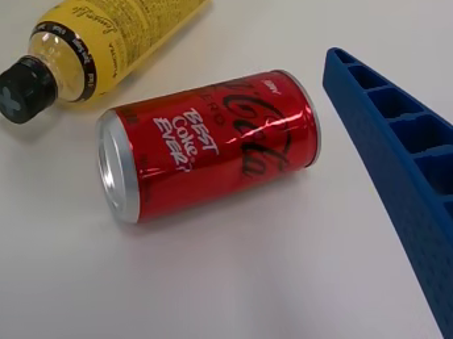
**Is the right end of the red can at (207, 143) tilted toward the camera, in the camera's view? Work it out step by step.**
Ends: right (312, 106); left (102, 180)
Axis, left to right (right, down, forward): x=0.85, y=-0.32, z=0.41
Result: No

